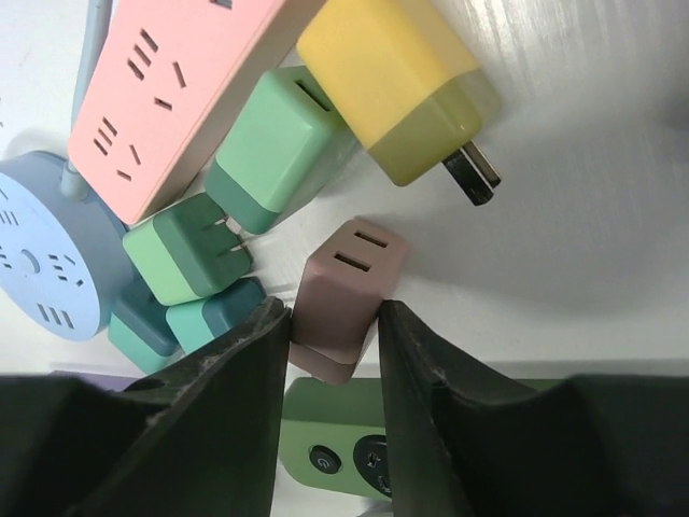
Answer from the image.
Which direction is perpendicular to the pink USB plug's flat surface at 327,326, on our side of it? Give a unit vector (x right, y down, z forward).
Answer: [-0.25, 0.41, -0.88]
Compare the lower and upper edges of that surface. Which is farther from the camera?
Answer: lower
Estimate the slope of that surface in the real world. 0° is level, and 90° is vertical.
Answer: 11°
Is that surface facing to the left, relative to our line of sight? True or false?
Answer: true
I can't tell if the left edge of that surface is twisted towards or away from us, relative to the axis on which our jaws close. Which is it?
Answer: away
